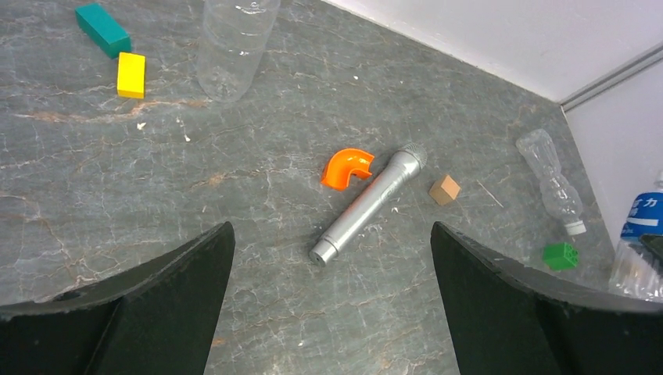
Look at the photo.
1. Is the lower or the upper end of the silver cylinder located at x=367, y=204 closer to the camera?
the lower end
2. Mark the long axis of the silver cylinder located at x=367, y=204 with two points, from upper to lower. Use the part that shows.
x=420, y=146 and x=314, y=262
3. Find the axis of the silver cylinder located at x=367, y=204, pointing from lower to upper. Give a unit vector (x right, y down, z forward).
[0.62, -0.59, 0.52]
